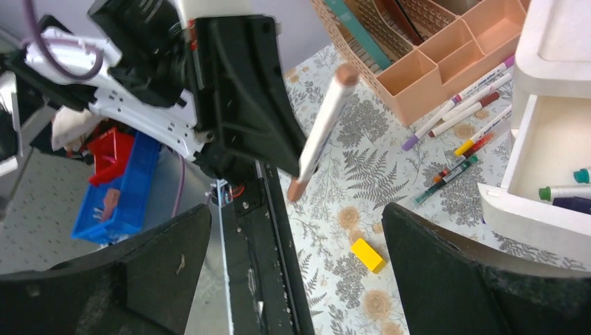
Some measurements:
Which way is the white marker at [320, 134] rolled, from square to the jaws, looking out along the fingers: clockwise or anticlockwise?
Clockwise
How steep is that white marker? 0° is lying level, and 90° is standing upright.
47 deg
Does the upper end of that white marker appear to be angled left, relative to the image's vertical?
No
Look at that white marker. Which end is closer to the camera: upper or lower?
Upper
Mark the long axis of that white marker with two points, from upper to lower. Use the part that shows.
[351, 64] and [291, 201]
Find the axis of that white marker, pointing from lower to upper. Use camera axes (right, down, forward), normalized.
(0.22, -0.58, -0.78)
